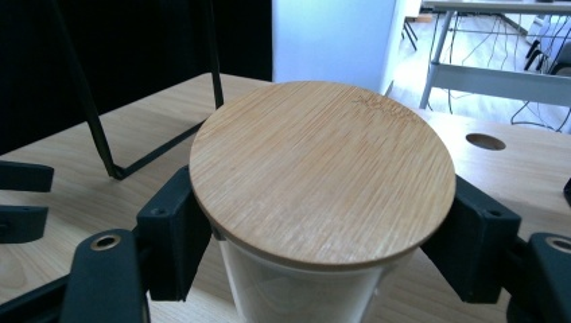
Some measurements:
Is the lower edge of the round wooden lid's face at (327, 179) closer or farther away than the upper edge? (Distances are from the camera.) closer
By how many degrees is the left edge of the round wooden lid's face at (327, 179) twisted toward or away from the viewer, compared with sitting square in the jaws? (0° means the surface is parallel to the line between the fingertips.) 2° toward
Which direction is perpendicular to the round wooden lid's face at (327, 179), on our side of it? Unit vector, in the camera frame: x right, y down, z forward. x=0.05, y=-0.72, z=-0.70
